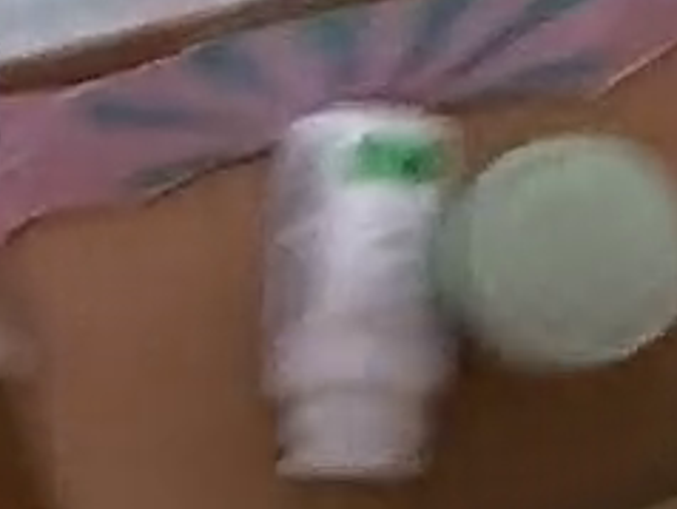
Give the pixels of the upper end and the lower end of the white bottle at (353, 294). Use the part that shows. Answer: (357, 104) and (353, 483)
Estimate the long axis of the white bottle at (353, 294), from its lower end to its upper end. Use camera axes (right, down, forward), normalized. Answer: x=0.03, y=-0.96, z=0.27
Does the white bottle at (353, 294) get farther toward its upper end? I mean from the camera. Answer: yes
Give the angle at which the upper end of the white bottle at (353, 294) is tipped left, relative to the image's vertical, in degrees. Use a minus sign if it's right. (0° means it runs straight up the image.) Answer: -1
